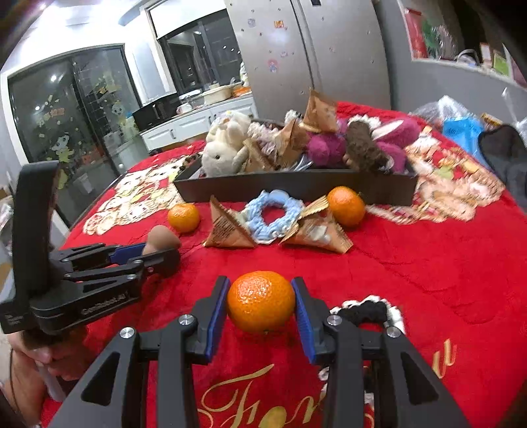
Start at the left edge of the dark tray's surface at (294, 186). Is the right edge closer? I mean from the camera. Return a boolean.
True

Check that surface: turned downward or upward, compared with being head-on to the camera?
Downward.

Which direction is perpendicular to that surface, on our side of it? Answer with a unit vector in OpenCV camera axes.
(-0.31, 0.64, -0.70)

